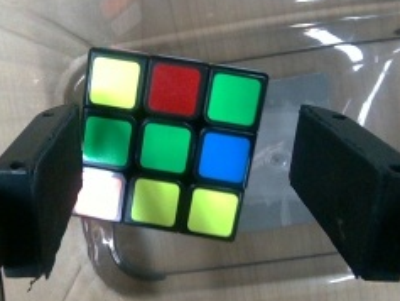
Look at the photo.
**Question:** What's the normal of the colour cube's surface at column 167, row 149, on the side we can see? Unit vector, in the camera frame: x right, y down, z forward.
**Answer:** x=0.07, y=0.24, z=-0.97

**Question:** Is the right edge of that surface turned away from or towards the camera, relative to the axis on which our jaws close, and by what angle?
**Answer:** towards the camera by 4 degrees

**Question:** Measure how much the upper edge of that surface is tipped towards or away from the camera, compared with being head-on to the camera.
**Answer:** towards the camera by 14 degrees

